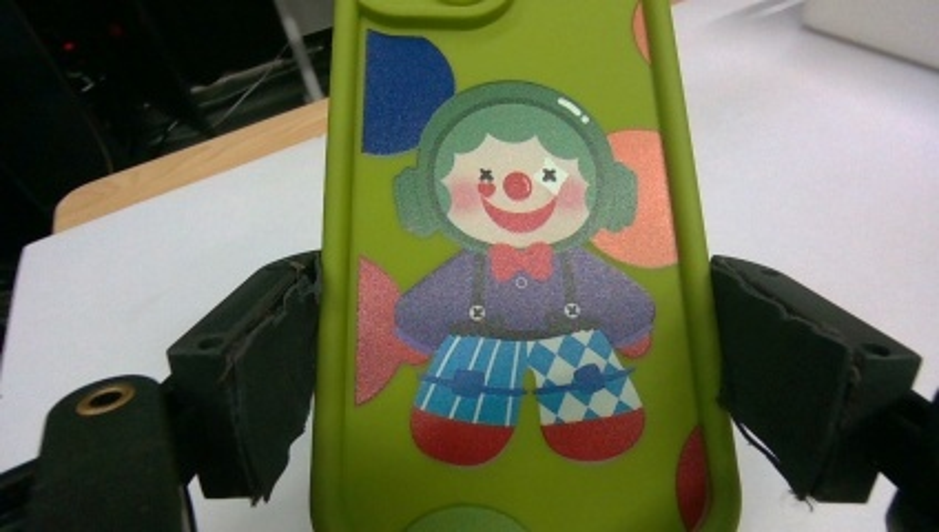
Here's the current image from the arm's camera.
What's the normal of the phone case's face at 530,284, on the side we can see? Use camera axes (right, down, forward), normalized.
[0.03, -0.22, -0.98]

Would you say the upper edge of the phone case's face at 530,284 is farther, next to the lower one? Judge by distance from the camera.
yep

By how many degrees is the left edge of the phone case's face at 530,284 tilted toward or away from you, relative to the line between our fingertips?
toward me by 2 degrees

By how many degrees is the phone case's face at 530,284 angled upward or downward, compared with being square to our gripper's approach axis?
upward by 30 degrees

